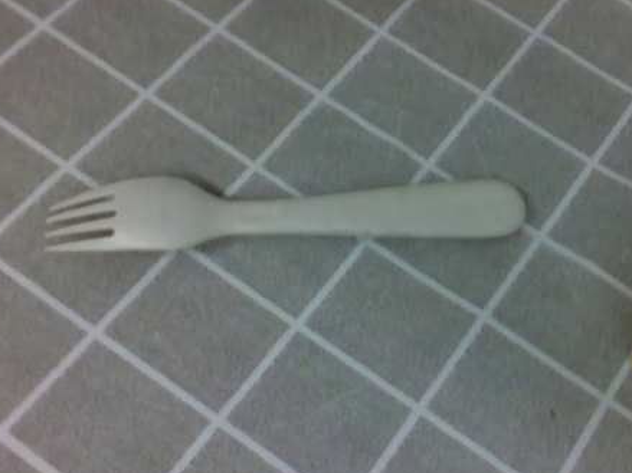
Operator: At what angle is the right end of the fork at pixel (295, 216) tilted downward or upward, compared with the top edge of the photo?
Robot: up by 1 deg
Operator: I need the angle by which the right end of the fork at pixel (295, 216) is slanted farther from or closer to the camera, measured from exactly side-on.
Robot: farther by 6 deg
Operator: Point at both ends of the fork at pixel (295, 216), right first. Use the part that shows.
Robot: (524, 211) and (45, 221)
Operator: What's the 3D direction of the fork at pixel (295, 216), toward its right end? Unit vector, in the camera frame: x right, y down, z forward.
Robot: (0.99, -0.03, 0.11)
